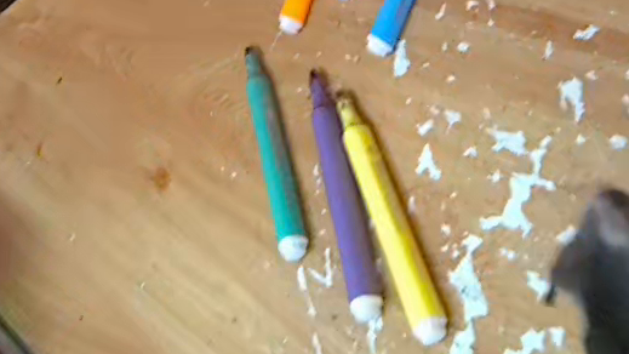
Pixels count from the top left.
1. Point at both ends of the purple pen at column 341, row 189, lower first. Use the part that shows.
column 371, row 323 and column 314, row 70
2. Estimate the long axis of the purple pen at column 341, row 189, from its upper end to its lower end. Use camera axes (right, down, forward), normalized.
x=0.19, y=0.86, z=-0.48
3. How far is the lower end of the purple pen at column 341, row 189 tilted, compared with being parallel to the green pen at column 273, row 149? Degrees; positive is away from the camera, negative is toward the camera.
1
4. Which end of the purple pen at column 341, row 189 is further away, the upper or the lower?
upper
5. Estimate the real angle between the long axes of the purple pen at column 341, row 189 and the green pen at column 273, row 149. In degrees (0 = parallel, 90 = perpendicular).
3 degrees
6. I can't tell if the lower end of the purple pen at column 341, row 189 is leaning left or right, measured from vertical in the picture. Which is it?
right
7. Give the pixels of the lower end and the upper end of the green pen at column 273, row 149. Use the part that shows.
column 297, row 261 and column 250, row 47
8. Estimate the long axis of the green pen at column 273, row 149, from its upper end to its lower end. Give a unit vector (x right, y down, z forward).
x=0.24, y=0.84, z=-0.49
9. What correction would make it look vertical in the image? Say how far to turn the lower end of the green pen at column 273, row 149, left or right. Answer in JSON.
{"turn": "left", "degrees": 12}
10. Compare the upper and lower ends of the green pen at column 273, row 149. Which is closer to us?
lower
